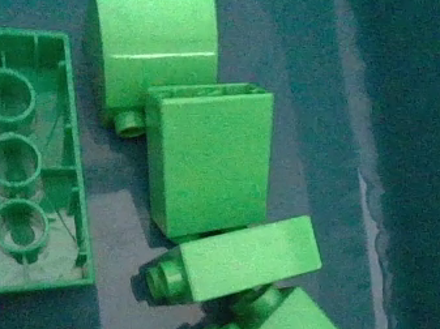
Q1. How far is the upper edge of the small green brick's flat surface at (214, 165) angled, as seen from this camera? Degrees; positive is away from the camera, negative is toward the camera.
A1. -18

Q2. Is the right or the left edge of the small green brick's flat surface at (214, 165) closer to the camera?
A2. the left edge

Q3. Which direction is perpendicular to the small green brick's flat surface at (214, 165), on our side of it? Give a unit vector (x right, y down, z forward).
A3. x=0.35, y=0.29, z=-0.89

